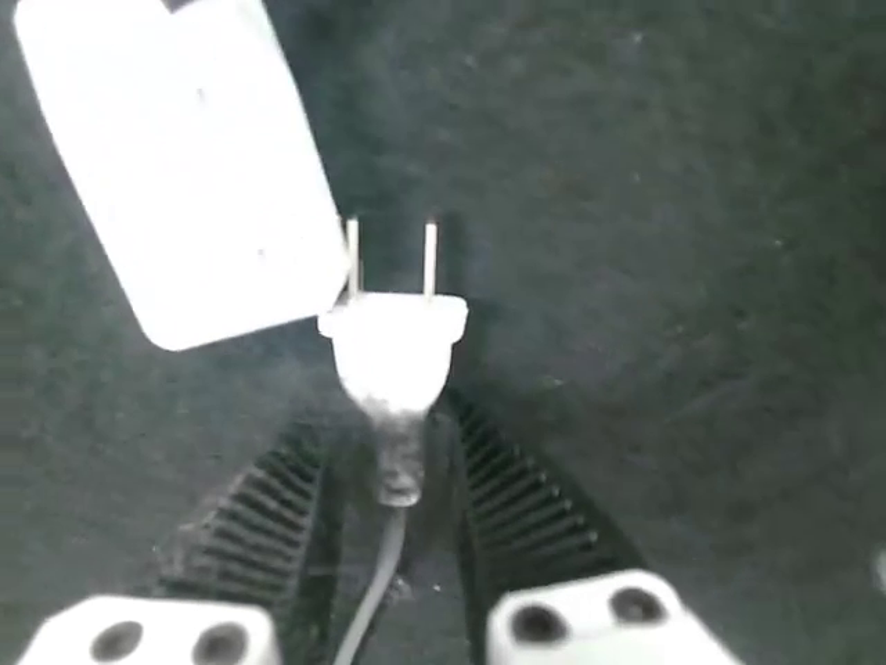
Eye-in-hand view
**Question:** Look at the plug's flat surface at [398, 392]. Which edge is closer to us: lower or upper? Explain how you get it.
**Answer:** Normal (right, down, forward): [0.03, 0.49, -0.87]
Result: the upper edge

